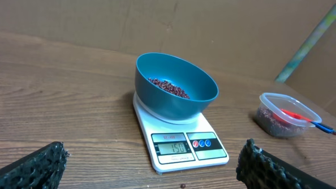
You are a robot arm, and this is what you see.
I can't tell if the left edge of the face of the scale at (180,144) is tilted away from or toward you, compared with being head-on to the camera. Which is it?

toward

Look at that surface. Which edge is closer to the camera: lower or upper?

lower

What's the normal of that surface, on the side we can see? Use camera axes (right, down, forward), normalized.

[0.38, -0.73, -0.57]

